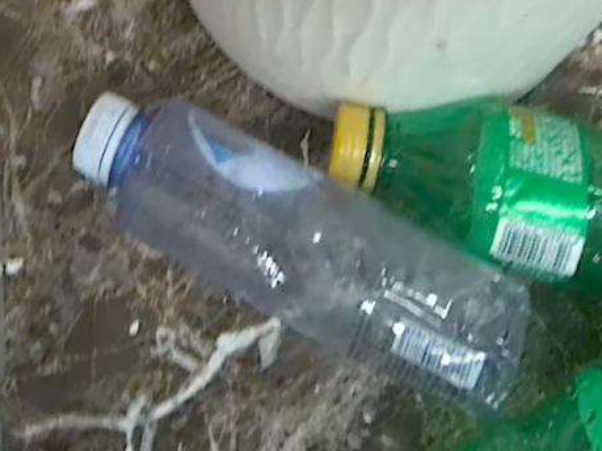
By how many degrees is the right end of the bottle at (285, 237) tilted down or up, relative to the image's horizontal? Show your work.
Ends: right (516, 371); left (84, 120)
Result: 30° down

